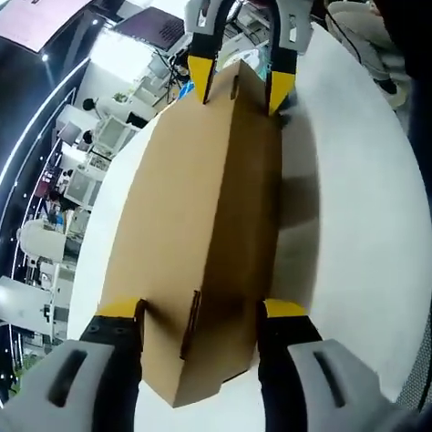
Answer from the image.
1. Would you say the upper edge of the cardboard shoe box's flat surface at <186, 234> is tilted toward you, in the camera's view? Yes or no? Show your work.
Normal (right, down, forward): (-0.60, -0.35, -0.72)
Result: no
